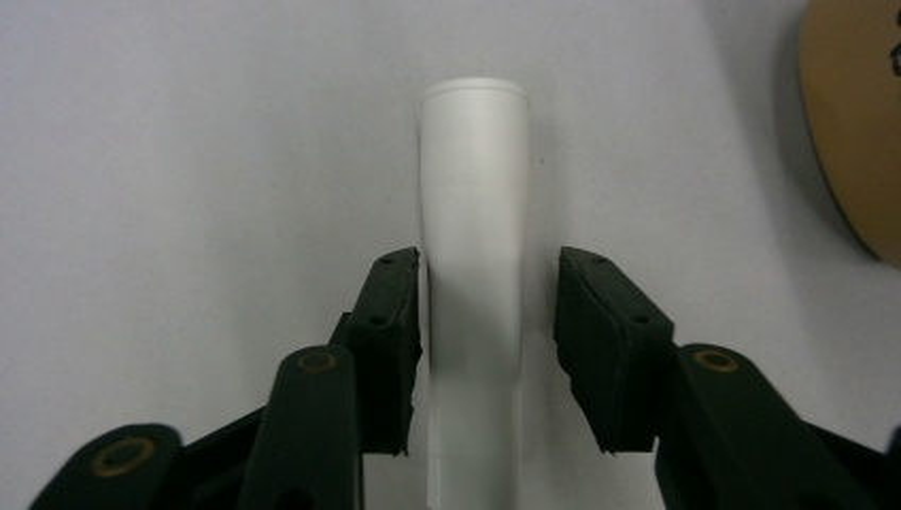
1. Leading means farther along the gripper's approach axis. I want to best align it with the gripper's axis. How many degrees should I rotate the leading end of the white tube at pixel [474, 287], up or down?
Turn it 73 degrees down.
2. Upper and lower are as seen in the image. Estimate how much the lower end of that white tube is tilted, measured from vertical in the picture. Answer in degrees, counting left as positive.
0
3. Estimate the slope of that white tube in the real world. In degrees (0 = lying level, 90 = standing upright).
4 degrees.
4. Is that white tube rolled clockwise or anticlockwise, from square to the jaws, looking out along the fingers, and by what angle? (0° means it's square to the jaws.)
0 degrees.
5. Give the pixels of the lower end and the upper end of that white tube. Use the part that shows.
[472, 509] and [476, 79]
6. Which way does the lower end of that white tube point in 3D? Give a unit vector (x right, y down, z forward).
[-0.01, 1.00, 0.02]
